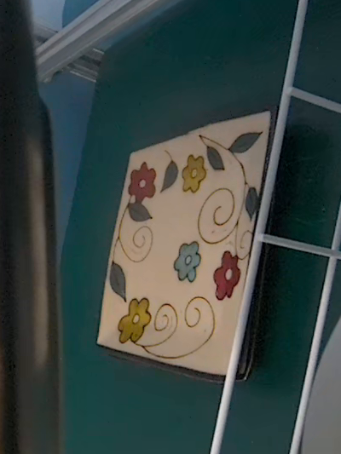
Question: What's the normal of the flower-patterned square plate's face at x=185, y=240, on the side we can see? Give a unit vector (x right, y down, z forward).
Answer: (-0.78, -0.24, -0.58)

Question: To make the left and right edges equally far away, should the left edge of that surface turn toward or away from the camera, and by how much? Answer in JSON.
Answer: {"turn": "toward", "degrees": 52}

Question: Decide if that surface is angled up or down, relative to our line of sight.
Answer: Up.

